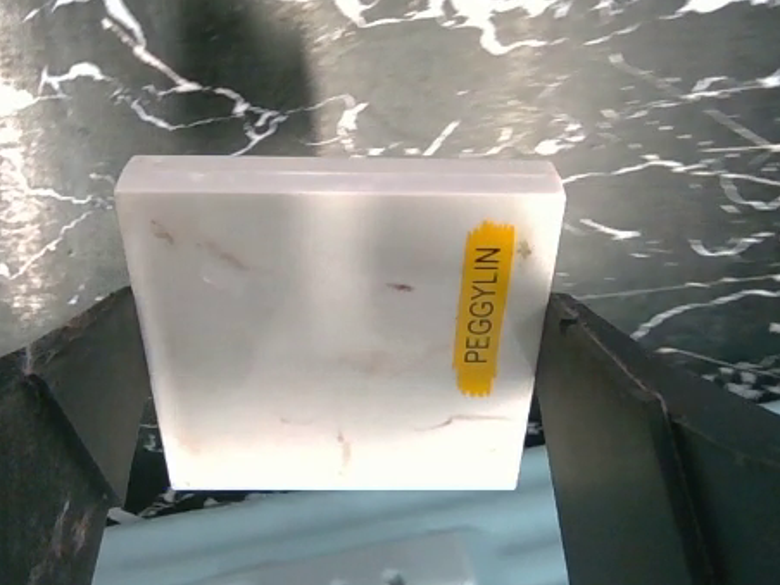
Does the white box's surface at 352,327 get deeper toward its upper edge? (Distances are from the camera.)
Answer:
no
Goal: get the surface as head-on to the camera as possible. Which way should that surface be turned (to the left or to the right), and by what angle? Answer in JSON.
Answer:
{"turn": "none", "degrees": 0}
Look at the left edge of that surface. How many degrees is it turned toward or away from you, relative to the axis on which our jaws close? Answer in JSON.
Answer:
{"direction": "toward", "degrees": 1}
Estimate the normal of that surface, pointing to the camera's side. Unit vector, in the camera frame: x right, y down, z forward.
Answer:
(0.04, 0.58, -0.82)
